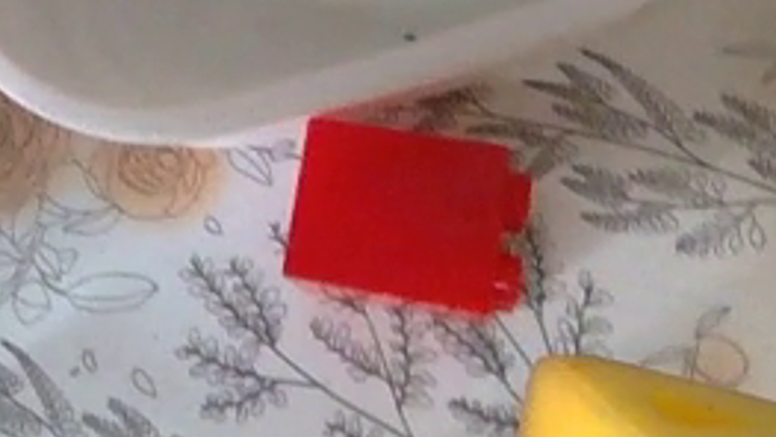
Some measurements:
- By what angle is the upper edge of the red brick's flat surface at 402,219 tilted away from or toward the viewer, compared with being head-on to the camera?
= away from the viewer by 8 degrees
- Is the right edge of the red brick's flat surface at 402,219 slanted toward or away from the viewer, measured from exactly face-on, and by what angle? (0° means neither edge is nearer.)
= toward the viewer by 2 degrees
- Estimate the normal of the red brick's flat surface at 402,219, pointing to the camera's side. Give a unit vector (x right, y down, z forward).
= x=-0.05, y=-0.13, z=-0.99
